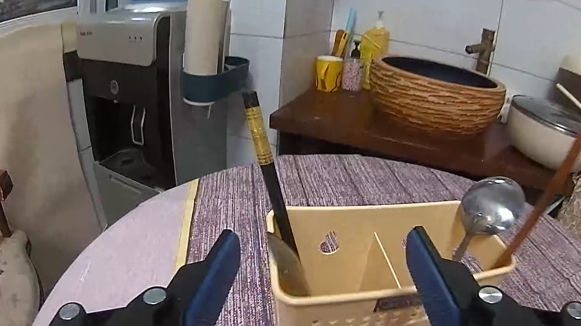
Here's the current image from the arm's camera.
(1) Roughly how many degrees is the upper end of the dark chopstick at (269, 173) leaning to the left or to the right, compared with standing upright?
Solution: To the left by 18°.
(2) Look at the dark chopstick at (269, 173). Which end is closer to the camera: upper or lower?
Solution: The upper end.
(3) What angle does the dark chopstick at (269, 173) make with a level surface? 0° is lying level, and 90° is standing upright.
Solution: 66°.
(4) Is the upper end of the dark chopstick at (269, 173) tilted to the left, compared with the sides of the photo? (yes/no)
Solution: Yes.
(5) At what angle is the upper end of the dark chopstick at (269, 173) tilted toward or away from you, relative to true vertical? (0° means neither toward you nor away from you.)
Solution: Away from me by 17°.
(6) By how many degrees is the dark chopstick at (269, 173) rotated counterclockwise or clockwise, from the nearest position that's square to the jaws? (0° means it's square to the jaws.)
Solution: Counterclockwise by 13°.
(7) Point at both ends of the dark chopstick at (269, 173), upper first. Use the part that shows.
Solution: (248, 91) and (293, 255)
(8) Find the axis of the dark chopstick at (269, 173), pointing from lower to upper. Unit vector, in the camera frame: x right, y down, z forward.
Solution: (-0.24, -0.94, -0.22)
